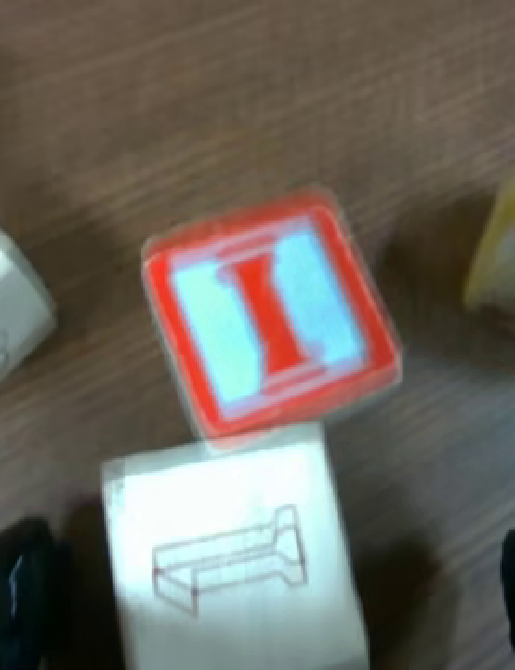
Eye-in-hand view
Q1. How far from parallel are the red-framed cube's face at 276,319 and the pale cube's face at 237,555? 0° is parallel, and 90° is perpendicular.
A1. 1°

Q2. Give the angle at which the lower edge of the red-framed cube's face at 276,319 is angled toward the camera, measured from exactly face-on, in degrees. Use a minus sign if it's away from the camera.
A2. 17

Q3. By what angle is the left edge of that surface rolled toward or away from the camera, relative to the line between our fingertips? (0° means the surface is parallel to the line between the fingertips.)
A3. toward by 7°

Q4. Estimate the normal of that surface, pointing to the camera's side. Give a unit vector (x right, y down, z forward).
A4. x=0.07, y=-0.27, z=-0.96

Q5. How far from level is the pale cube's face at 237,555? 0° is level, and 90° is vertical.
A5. 1°

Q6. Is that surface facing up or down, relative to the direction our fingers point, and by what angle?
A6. up by 41°

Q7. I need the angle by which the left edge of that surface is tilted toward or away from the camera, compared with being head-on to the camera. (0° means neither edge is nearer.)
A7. toward by 3°

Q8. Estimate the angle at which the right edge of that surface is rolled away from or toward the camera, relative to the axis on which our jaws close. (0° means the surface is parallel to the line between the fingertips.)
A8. away by 8°

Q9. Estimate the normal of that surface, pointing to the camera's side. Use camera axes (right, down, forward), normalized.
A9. x=0.08, y=-0.26, z=-0.96

